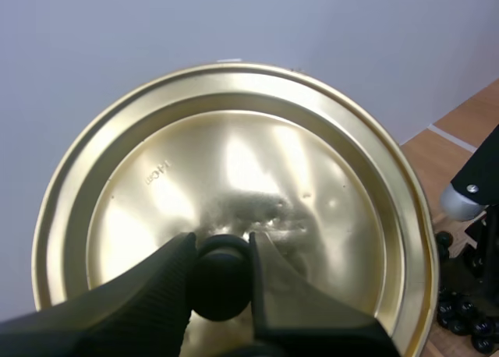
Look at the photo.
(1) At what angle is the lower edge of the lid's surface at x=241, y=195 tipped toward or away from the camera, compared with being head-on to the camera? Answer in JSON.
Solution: {"direction": "away", "degrees": 4}
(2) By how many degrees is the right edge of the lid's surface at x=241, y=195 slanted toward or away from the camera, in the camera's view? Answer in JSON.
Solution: {"direction": "toward", "degrees": 6}
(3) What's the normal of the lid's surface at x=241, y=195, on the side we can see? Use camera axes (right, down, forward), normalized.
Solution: (-0.07, 0.01, -1.00)
